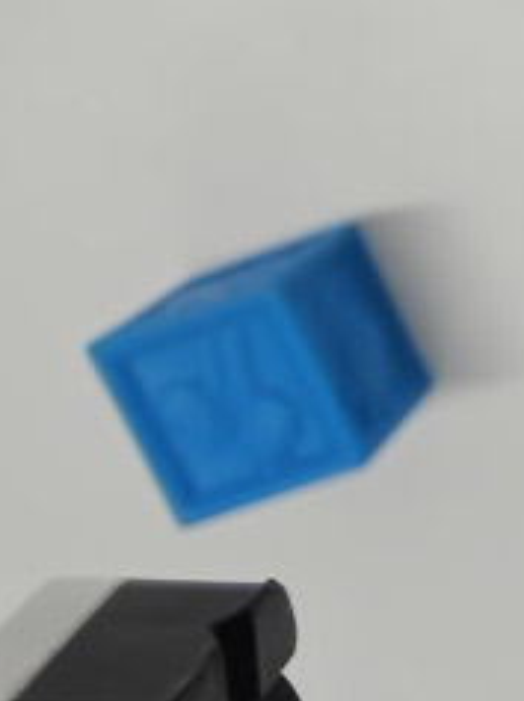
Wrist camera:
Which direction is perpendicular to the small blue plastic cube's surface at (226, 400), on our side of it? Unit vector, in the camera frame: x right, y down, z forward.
(-0.41, 0.34, -0.84)
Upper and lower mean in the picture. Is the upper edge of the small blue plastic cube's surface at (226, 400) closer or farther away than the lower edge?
Closer.
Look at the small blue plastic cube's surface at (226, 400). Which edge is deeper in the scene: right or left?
Left.
